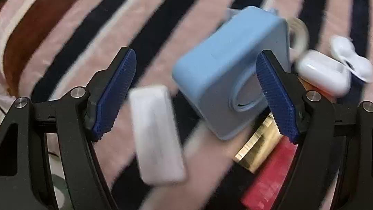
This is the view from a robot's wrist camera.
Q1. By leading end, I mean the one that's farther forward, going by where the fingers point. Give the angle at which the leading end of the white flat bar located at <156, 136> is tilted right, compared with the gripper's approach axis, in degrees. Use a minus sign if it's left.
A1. -14

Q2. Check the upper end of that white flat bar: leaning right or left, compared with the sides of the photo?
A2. Left

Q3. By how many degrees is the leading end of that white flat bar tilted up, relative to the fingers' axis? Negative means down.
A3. 35

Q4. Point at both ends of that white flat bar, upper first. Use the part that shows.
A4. <148, 85> and <166, 185>

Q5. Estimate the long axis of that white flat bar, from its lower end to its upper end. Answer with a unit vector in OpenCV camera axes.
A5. [-0.19, -0.96, 0.19]

